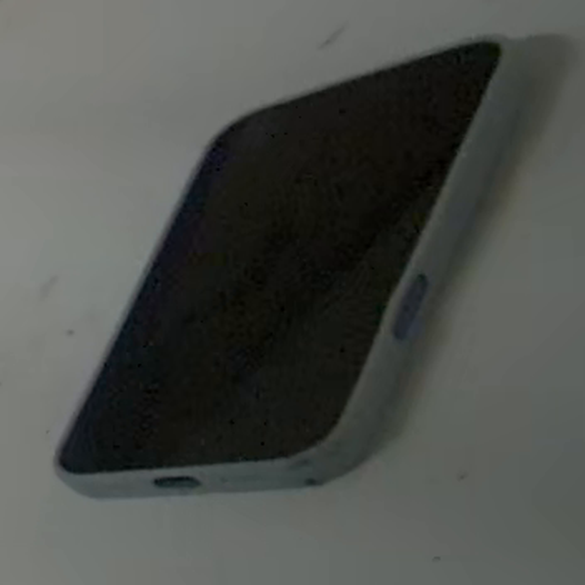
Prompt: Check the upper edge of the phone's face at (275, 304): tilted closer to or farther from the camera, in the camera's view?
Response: Farther.

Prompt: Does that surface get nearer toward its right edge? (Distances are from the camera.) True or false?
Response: True.

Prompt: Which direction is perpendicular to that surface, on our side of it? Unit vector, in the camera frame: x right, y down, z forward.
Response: x=-0.44, y=-0.66, z=-0.61

